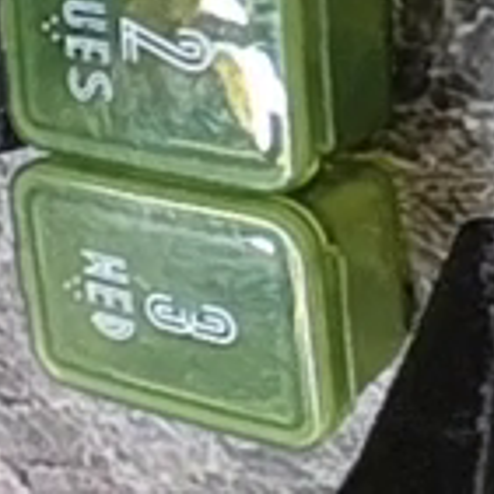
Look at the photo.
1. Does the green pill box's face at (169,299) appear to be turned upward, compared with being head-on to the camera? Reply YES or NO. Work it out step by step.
Normal (right, down, forward): x=-0.55, y=0.34, z=-0.76
Result: NO
